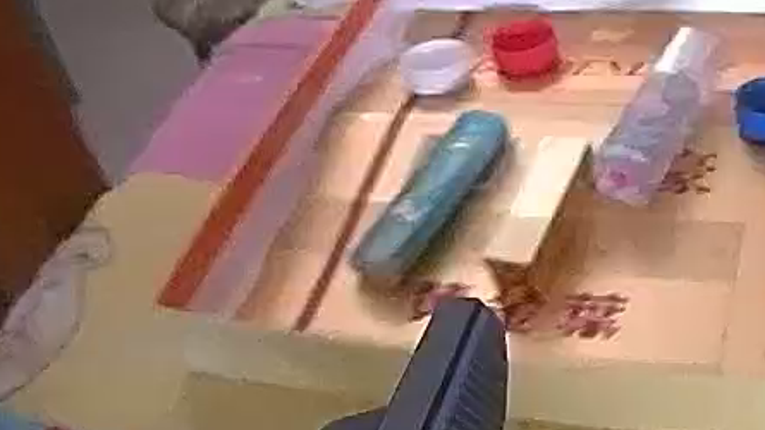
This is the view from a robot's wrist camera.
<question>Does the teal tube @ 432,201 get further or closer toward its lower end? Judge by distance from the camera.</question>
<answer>closer</answer>
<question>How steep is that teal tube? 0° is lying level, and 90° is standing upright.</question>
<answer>4 deg</answer>
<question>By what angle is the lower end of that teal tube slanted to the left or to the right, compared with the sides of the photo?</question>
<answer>left by 38 deg</answer>
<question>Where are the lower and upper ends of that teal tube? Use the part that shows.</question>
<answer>365,287 and 500,115</answer>
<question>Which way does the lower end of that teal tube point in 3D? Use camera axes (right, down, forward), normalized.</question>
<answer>(-0.57, 0.70, -0.43)</answer>
